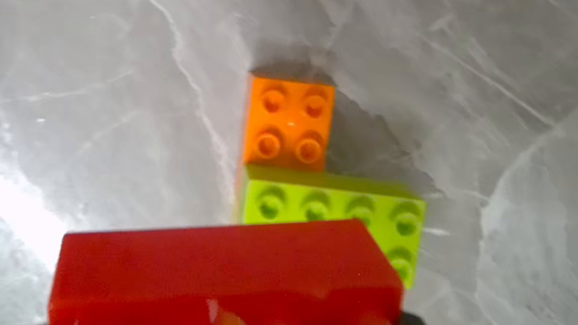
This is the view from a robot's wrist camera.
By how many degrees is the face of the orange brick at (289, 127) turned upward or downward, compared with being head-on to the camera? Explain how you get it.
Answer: Normal (right, down, forward): x=0.19, y=0.22, z=-0.96
Result: down by 9°
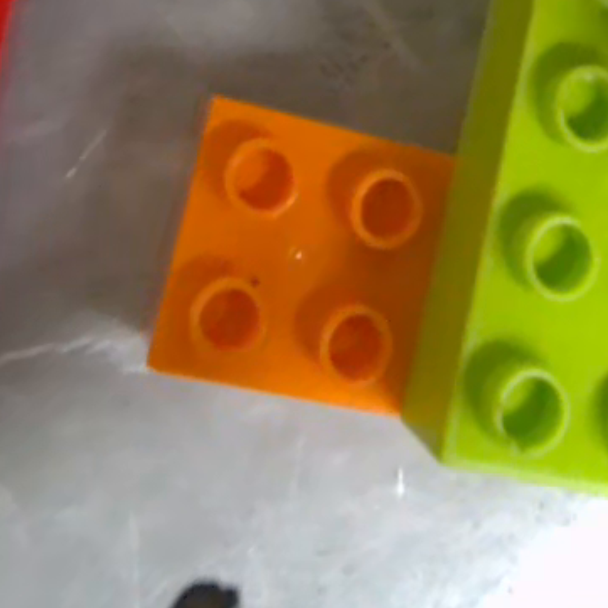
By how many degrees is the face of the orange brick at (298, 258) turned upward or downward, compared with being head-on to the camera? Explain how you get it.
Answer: Normal (right, down, forward): x=0.09, y=0.10, z=-0.99
Result: down by 4°
